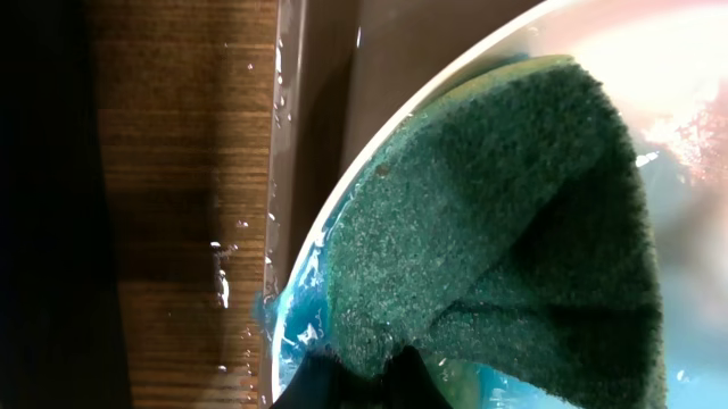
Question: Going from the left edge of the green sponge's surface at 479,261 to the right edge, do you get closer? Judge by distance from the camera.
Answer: no

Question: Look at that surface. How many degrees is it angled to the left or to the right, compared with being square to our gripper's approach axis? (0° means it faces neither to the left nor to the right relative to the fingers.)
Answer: right by 18 degrees

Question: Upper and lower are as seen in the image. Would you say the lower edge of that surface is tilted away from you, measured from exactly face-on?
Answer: yes

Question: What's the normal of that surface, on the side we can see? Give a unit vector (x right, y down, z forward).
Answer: x=0.29, y=0.17, z=-0.94

